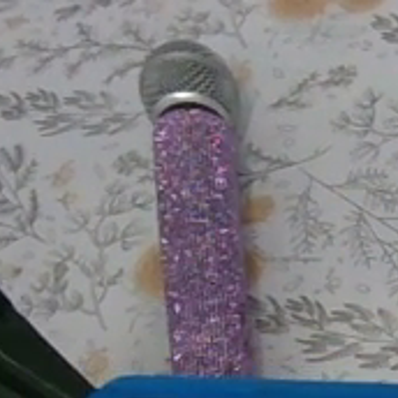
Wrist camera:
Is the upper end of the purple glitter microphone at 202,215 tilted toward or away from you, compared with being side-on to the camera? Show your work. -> Ends: upper 188,42; lower 215,374
Axis, lower to upper (right, down, forward): [-0.01, -0.73, 0.68]
Result: Away from me
